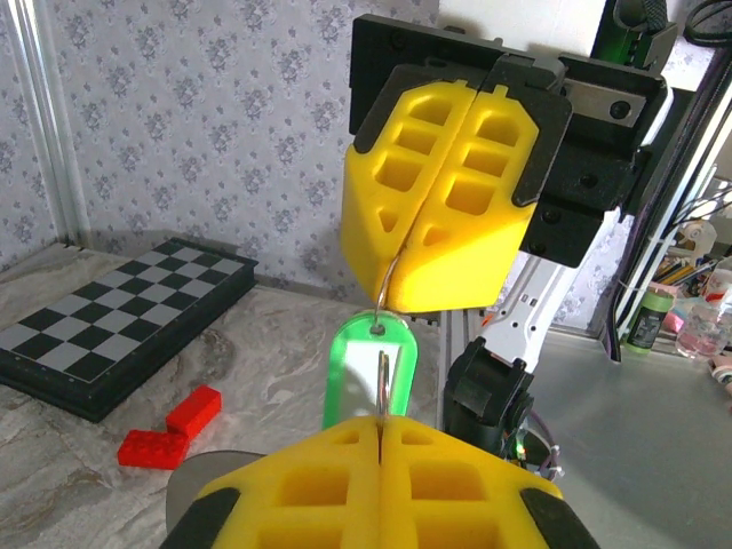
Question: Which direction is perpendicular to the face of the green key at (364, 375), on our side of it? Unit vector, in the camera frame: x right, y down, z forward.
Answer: (-0.12, 0.38, -0.92)

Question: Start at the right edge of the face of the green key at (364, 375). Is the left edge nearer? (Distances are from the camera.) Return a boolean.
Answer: False

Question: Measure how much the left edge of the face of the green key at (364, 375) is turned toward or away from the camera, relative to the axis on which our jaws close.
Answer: Away by 5 degrees

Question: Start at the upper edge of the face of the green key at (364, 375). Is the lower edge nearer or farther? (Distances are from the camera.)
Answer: Farther

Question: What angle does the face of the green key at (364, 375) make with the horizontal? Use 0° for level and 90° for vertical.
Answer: 83 degrees

